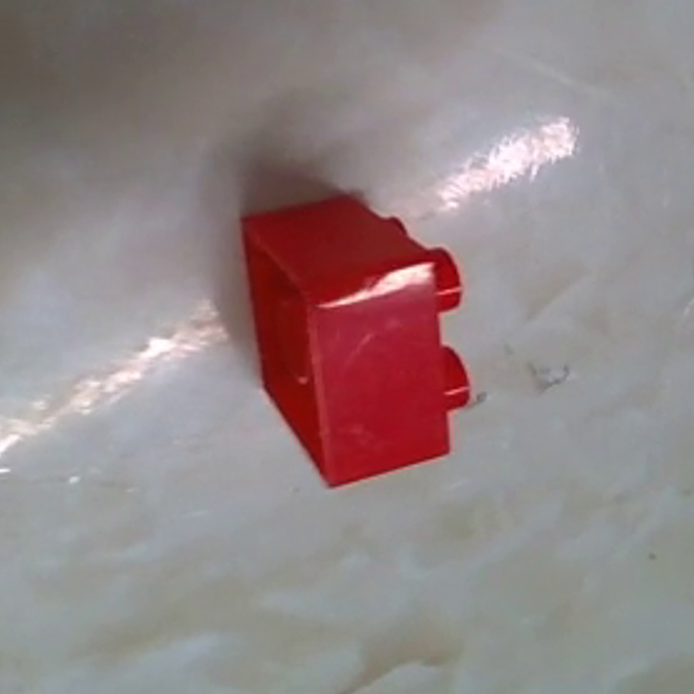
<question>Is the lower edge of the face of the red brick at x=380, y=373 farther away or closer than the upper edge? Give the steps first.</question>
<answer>Normal (right, down, forward): [0.41, 0.36, -0.84]
Result: Farther away.</answer>
